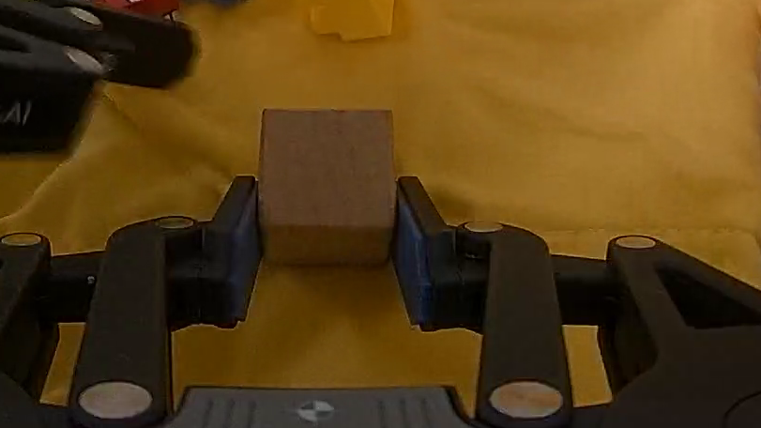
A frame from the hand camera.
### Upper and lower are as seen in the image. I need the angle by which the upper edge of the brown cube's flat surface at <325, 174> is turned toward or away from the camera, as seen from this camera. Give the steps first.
Normal (right, down, forward): x=0.07, y=-0.38, z=-0.92
Result: 26 degrees away

